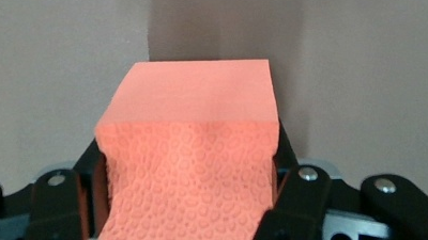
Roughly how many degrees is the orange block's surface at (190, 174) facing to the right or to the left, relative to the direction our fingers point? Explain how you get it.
Normal (right, down, forward): [-0.07, 0.34, -0.94]
Fingers: [0.01, -0.42, 0.91]
Result: 3° left
